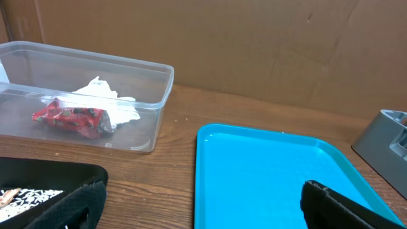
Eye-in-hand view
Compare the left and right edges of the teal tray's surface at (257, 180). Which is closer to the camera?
the left edge
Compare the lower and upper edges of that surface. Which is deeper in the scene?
the upper edge
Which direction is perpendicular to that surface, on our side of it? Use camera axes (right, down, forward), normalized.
x=0.18, y=-0.85, z=-0.50
